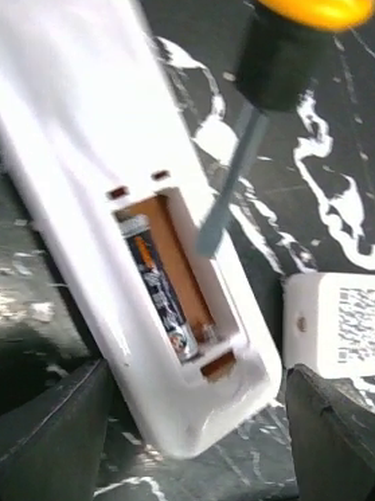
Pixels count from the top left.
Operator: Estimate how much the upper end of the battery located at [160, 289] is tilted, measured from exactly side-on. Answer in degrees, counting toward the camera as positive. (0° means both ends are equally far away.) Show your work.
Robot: Ends: upper [129, 217]; lower [190, 359]
Axis, lower to upper (right, down, forward): (-0.38, -0.92, -0.07)
Result: 7
